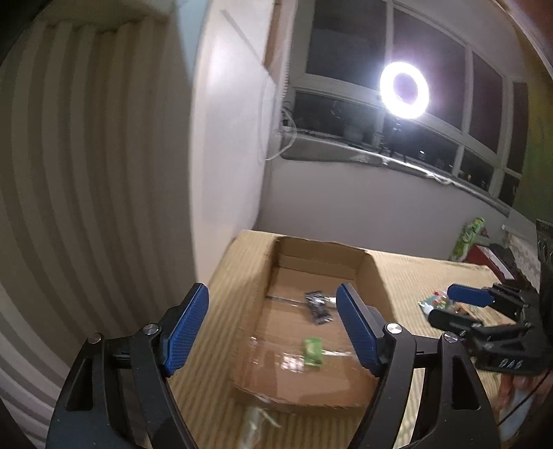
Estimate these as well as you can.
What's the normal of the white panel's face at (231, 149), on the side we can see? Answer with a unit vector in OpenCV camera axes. x=0.99, y=0.15, z=-0.01
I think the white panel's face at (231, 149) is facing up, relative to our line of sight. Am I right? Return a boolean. false
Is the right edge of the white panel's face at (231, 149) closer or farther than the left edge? farther
